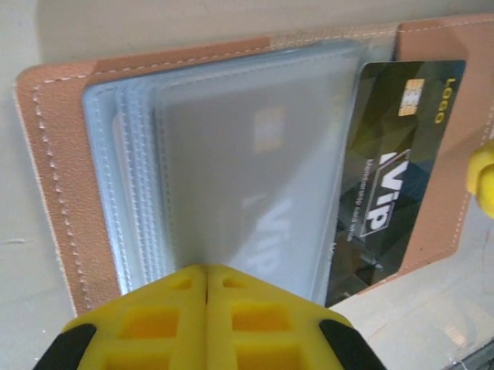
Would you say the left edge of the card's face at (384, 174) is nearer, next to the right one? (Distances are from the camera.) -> Yes
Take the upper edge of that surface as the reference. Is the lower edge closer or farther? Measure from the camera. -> Farther
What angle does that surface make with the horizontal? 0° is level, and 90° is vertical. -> 3°
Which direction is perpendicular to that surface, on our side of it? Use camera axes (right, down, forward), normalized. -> x=0.56, y=0.43, z=-0.71
